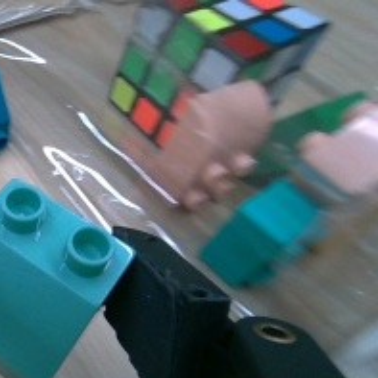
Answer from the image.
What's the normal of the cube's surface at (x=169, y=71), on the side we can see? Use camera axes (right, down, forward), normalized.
x=-0.63, y=0.35, z=-0.69
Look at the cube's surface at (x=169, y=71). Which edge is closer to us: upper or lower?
upper
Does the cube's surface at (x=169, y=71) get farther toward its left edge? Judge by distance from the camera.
yes
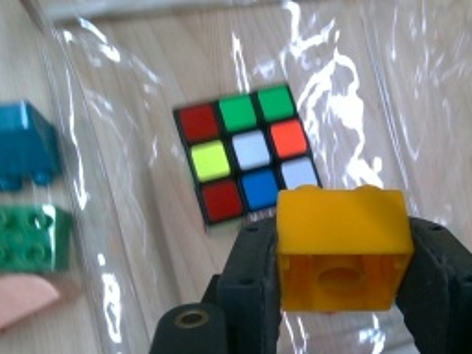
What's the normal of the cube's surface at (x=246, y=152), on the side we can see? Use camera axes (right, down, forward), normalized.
x=0.05, y=-0.23, z=-0.97
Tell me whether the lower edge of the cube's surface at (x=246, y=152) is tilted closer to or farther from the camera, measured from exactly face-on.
closer
